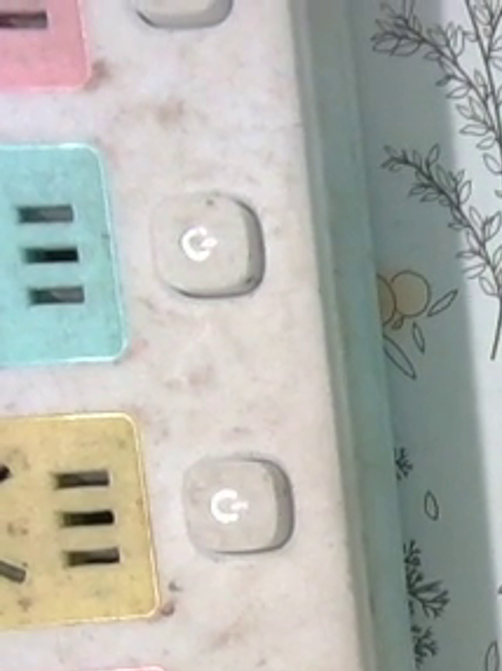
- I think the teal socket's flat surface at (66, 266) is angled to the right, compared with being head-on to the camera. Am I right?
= nope
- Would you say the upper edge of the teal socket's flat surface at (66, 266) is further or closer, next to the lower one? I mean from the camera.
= further
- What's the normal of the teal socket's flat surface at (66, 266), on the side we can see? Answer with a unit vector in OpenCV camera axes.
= [-0.38, -0.13, -0.92]
